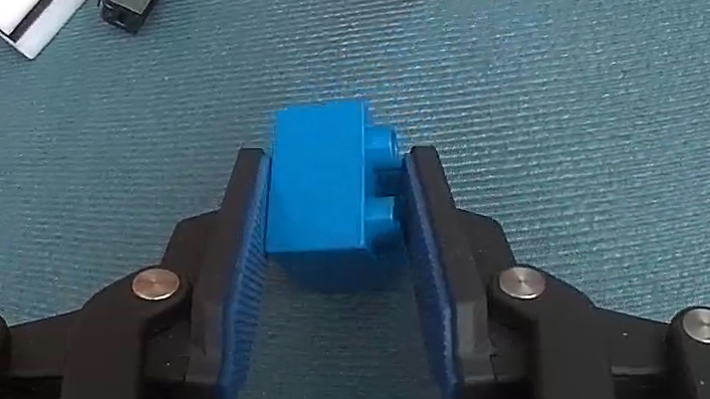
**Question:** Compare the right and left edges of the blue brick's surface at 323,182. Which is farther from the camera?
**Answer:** left

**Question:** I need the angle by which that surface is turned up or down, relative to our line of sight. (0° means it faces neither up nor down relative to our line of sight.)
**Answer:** 20° up

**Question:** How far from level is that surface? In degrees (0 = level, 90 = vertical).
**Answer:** 7°

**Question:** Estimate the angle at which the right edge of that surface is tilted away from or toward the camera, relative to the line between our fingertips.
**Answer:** 14° toward

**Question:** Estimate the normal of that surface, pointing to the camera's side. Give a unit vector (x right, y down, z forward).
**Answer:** (-0.20, -0.30, -0.93)

